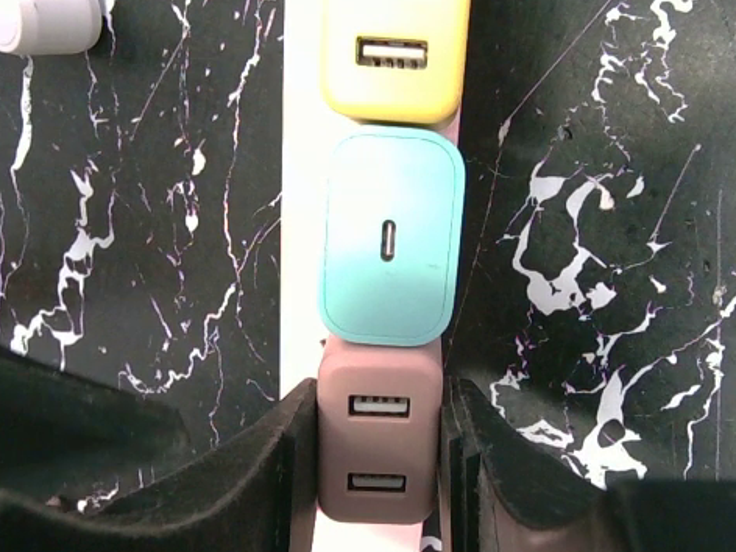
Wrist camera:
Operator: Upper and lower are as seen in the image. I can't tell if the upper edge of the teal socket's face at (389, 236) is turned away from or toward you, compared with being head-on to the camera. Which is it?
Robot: Toward.
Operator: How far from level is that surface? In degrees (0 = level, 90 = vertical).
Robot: 26°.
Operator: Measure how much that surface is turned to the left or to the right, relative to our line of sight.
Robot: 0°.
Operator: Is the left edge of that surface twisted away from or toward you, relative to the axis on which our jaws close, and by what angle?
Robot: 1° toward.
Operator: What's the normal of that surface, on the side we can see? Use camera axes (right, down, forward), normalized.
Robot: x=-0.04, y=0.22, z=-0.98
